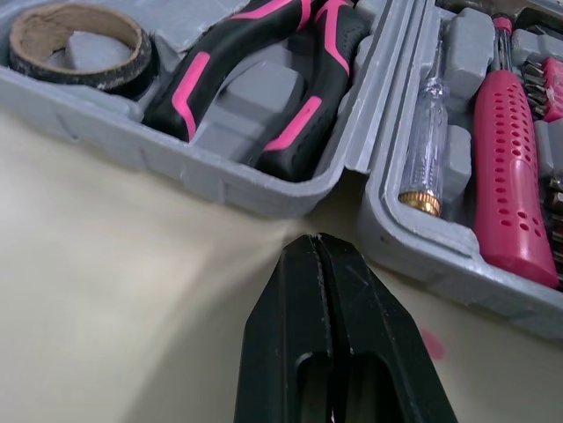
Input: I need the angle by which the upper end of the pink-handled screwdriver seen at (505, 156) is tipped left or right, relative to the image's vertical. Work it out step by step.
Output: Ends: upper (496, 18); lower (513, 286)
Result: 4 degrees left
